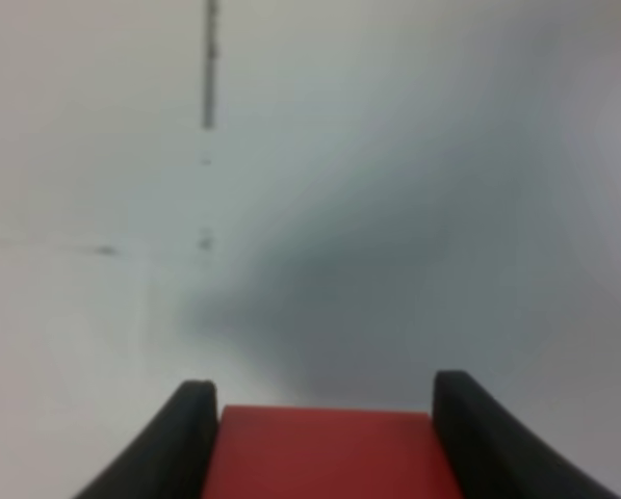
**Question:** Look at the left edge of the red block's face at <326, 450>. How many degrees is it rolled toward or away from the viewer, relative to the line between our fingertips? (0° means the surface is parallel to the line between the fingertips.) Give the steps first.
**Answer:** Normal (right, down, forward): [-0.02, -0.92, -0.38]
Line between the fingertips: [1.00, -0.01, 0.03]
Result: 1° away

